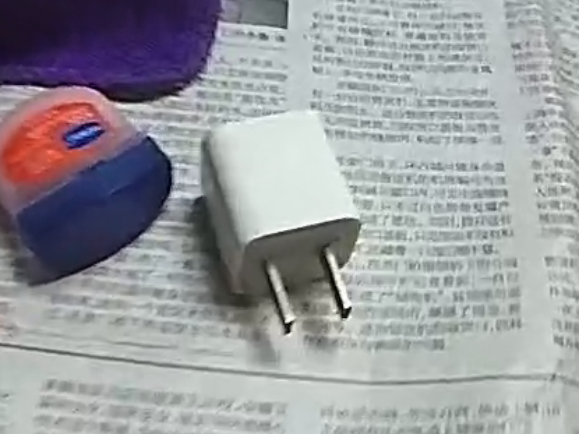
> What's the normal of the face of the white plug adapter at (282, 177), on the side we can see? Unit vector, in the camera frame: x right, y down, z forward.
[0.15, -0.45, -0.88]
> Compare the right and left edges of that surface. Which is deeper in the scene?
the right edge
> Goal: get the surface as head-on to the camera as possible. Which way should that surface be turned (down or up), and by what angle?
turn it 30 degrees down
